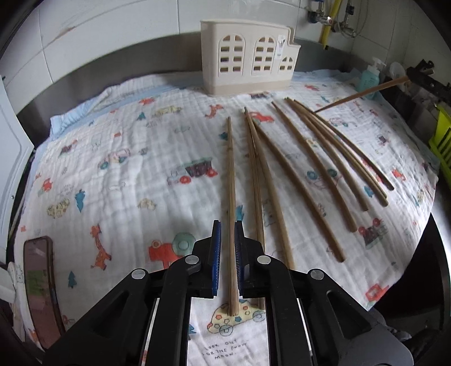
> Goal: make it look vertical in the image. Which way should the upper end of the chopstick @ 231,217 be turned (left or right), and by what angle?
Turn it 1° right
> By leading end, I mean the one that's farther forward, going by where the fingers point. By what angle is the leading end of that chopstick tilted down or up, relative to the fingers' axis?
40° up
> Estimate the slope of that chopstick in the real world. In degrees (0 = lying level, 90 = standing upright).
0°
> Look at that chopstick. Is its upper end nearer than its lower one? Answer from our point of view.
No
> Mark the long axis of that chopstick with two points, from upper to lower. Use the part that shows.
229,116 and 233,316
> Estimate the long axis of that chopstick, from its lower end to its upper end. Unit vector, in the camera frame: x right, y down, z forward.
x=0.00, y=-0.82, z=0.57
